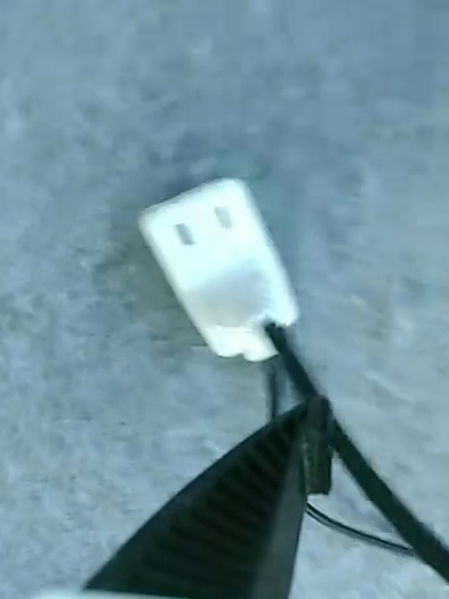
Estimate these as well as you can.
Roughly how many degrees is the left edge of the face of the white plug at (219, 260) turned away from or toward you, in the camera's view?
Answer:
0 degrees
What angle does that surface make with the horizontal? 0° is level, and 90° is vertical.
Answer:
9 degrees
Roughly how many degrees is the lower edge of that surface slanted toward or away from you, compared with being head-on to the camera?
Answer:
away from me by 5 degrees
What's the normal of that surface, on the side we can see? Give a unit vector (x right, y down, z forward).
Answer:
x=0.00, y=0.14, z=-0.99
